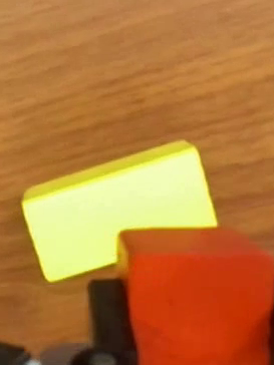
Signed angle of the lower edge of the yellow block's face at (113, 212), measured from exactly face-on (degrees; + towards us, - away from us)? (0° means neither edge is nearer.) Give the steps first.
Normal (right, down, forward): [0.10, 0.09, -0.99]
Result: -8
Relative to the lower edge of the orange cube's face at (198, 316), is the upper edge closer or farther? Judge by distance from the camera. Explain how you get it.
Normal (right, down, forward): [0.06, 0.11, -0.99]
Result: Closer
